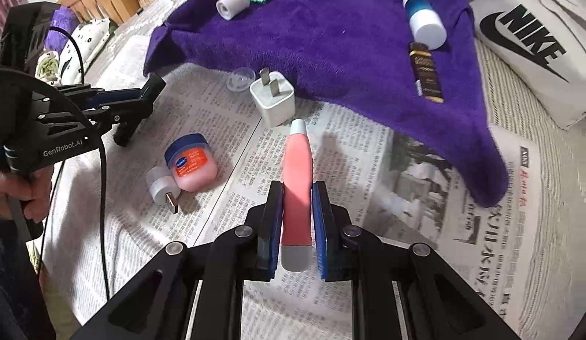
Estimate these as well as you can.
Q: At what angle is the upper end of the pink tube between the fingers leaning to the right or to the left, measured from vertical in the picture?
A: 0 deg
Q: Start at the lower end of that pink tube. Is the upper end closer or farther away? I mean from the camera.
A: farther away
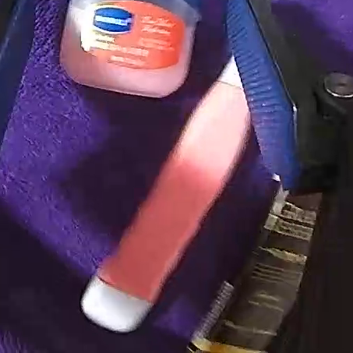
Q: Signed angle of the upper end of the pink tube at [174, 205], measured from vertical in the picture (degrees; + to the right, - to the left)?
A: 34
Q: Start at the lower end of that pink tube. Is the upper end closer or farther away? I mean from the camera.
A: closer
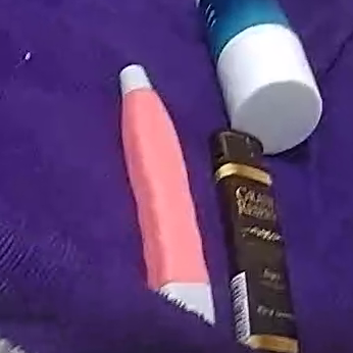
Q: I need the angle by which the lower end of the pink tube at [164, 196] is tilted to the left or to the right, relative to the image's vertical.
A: 13 deg to the right
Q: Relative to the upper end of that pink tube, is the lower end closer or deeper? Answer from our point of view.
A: closer
